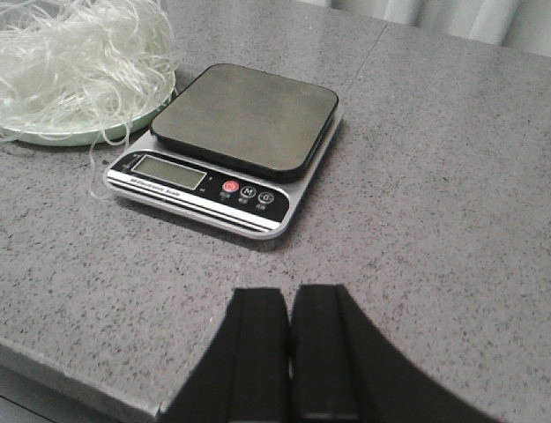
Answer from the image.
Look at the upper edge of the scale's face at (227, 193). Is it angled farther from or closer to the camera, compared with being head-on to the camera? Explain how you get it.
Normal (right, down, forward): x=0.05, y=-0.62, z=-0.78
Result: Farther
